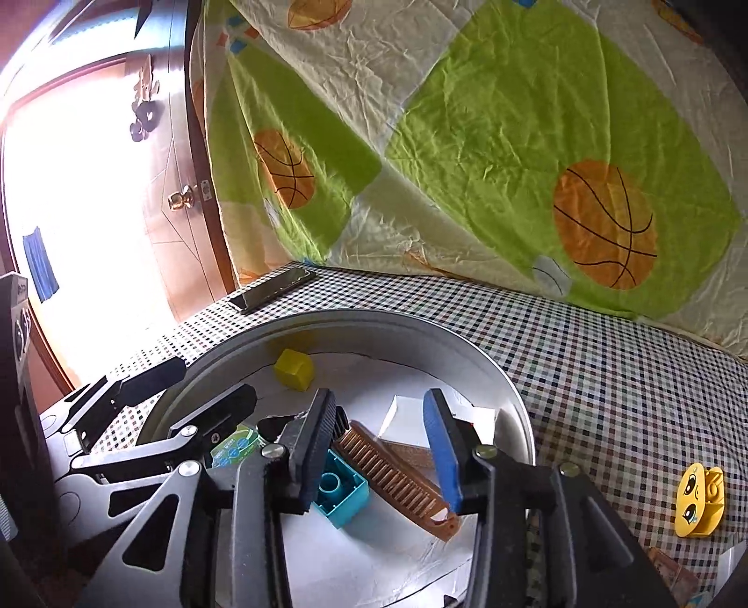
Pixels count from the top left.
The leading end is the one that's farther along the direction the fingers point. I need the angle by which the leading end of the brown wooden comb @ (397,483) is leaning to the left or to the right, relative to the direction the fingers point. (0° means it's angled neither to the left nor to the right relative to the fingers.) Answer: 42 deg to the left
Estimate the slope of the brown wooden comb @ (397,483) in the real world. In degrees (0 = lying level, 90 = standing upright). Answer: 3 deg
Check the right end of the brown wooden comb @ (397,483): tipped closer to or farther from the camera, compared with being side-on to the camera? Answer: closer to the camera
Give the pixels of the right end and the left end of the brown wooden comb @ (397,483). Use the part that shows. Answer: (456,532) and (342,429)
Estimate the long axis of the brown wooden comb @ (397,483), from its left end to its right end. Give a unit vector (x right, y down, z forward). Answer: (0.65, 0.36, -0.67)
